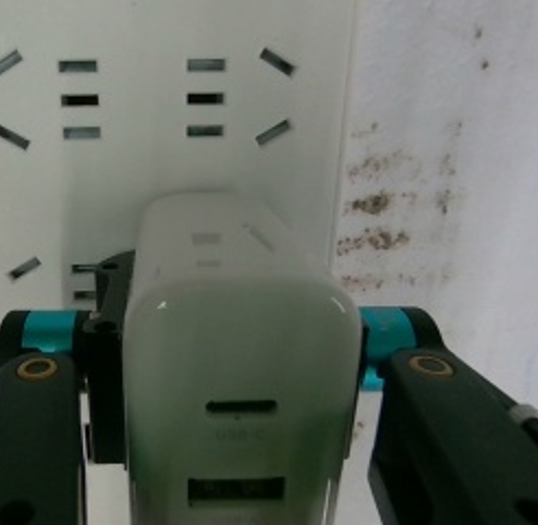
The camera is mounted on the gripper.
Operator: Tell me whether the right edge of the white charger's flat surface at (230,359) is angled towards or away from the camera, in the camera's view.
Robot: away from the camera
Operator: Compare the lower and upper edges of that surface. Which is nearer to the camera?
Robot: the upper edge
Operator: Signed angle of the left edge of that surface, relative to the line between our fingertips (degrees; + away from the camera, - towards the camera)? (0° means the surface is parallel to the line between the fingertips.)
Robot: -1
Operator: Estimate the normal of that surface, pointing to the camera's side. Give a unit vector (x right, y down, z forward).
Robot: (0.24, 0.31, -0.92)
